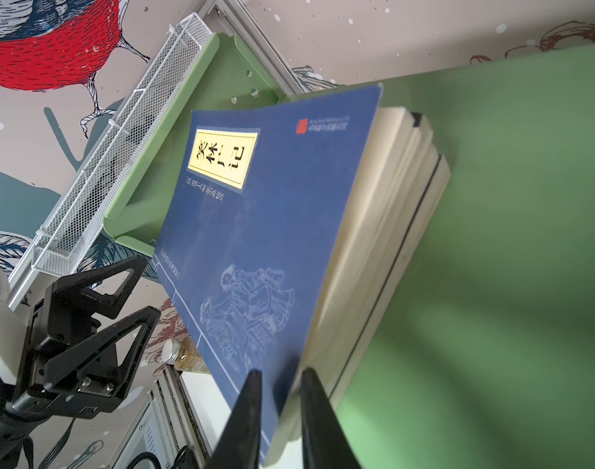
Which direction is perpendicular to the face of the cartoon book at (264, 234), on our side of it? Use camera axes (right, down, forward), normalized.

(-0.71, -0.19, -0.67)

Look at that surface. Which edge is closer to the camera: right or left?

Right.

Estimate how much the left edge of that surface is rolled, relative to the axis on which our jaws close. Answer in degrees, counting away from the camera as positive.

50

